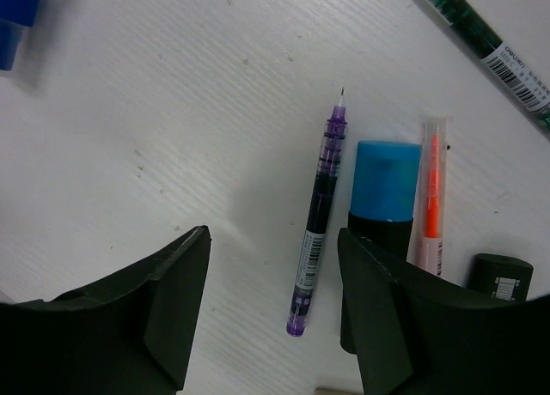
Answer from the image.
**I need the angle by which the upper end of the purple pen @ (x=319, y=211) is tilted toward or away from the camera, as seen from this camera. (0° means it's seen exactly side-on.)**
20° toward the camera

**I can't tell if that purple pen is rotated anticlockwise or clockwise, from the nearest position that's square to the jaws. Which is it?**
clockwise

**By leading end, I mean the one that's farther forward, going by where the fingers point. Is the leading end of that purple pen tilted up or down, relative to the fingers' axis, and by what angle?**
56° up

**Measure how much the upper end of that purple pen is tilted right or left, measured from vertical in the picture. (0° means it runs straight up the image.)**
11° right

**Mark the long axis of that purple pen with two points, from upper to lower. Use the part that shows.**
(x=342, y=88) and (x=294, y=336)

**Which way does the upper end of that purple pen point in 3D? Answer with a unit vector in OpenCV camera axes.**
[0.15, -0.95, -0.29]

